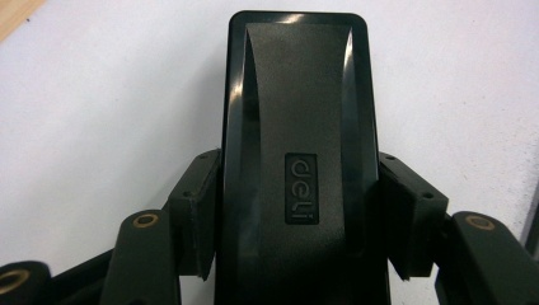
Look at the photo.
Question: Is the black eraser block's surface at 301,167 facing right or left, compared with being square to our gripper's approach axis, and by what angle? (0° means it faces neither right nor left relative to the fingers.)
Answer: Right by 3°.

